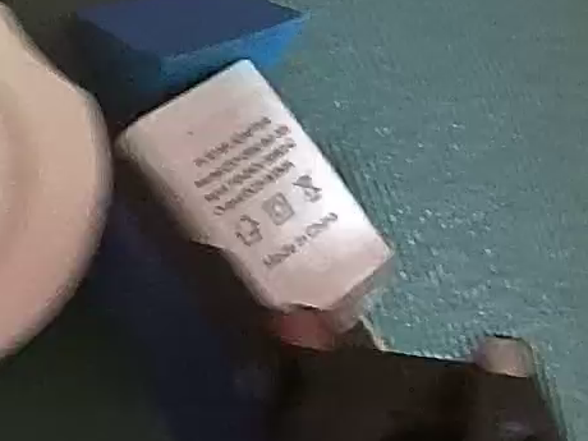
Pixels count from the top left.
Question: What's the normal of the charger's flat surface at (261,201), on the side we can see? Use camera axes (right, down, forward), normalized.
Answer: (0.43, -0.36, -0.83)

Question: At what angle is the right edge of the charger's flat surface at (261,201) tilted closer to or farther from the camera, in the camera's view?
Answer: Farther by 25°

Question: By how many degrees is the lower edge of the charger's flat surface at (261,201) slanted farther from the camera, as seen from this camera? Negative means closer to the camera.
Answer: -24

